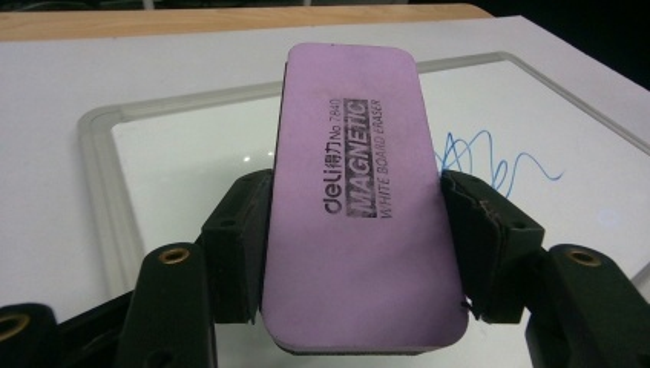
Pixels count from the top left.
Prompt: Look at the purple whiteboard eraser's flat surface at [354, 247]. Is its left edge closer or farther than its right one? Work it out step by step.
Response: Normal (right, down, forward): [0.09, -0.44, -0.89]
Result: closer

